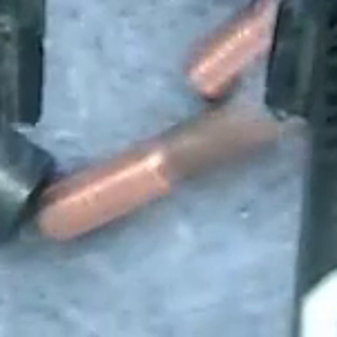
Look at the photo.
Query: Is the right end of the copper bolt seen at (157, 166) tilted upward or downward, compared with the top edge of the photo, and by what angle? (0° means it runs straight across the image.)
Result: 26° upward
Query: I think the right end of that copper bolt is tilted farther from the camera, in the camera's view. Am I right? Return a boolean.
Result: false
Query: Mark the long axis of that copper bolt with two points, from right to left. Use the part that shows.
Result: (273, 110) and (38, 225)
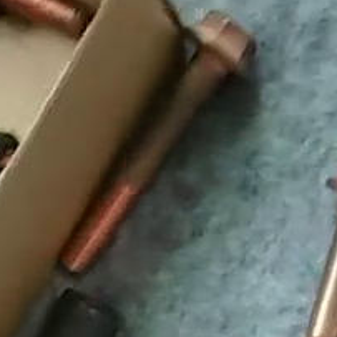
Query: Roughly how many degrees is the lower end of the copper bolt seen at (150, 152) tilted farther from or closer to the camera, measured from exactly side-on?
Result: 4° farther from the camera
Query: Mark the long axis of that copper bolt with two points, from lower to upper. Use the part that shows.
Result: (68, 269) and (239, 24)
